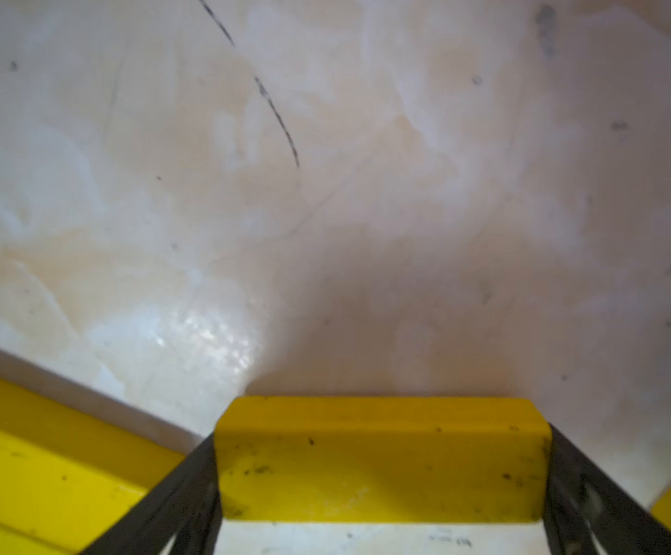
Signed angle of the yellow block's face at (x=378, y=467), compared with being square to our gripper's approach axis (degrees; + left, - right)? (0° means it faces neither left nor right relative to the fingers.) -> -1
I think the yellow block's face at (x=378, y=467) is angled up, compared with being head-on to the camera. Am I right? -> no
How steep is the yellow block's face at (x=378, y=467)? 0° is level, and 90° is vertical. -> 4 degrees
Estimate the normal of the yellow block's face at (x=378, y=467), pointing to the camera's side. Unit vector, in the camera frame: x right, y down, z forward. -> x=-0.10, y=0.13, z=-0.99
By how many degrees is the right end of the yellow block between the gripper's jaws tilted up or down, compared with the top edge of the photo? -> 2 degrees down
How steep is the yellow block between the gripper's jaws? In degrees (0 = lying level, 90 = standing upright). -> 2 degrees
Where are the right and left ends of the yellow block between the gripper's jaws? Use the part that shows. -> (x=558, y=463) and (x=211, y=454)
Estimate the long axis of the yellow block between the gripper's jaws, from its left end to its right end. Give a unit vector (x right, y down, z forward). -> x=0.99, y=0.02, z=-0.11
